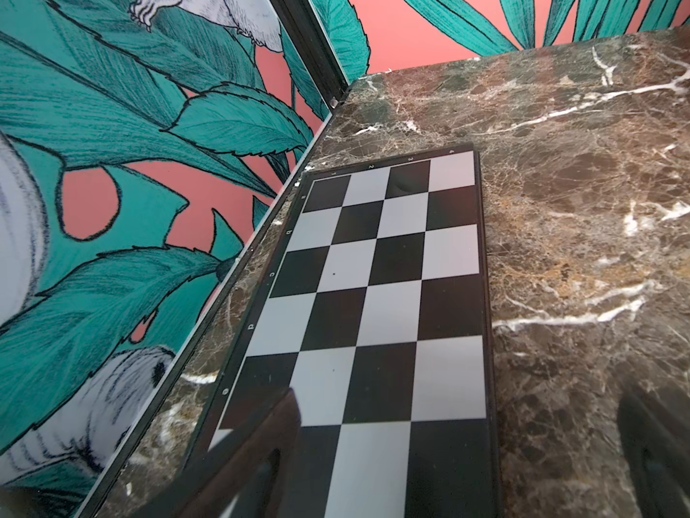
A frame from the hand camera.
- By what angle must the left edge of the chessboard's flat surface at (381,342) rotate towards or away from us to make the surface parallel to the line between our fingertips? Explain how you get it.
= Normal (right, down, forward): [-0.44, -0.57, -0.69]
Line between the fingertips: [0.95, 0.01, -0.33]
Result: Turn it towards us by 11°.
